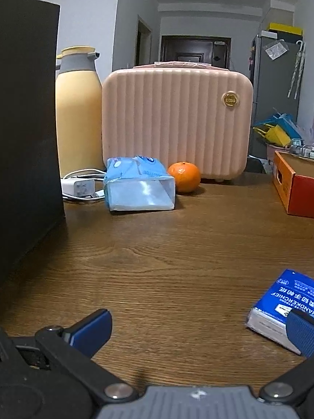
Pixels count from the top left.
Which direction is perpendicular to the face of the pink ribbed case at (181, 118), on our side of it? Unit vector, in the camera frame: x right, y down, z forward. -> x=-0.14, y=0.38, z=-0.91
